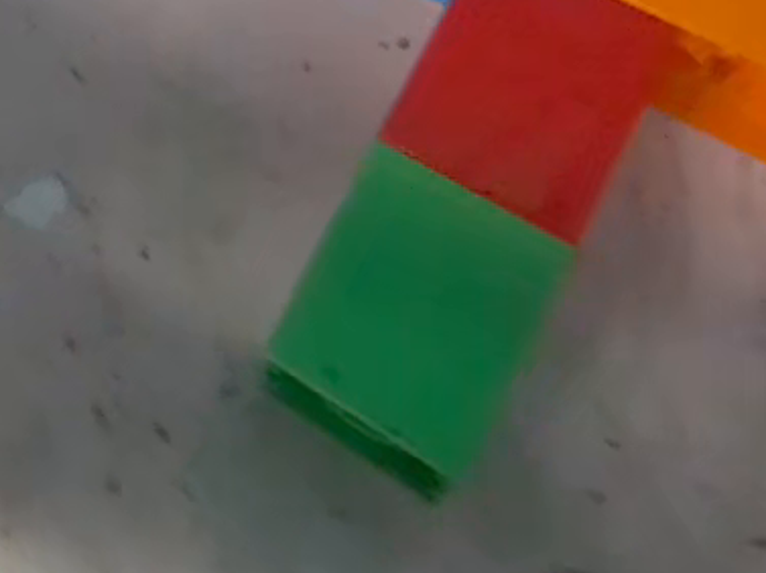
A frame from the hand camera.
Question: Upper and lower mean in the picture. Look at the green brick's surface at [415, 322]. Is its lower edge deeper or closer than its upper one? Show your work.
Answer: Normal (right, down, forward): [0.09, -0.25, -0.96]
Result: closer

